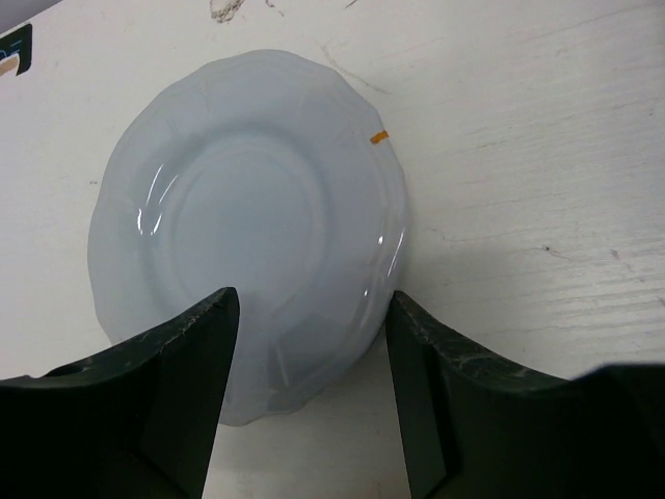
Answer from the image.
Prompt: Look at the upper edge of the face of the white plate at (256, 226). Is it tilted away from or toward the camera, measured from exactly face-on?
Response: away from the camera

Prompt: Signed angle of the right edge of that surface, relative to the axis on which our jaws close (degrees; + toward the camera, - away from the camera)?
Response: 22

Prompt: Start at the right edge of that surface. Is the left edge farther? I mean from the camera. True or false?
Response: true

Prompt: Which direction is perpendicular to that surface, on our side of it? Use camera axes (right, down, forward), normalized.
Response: (-0.37, -0.09, -0.92)

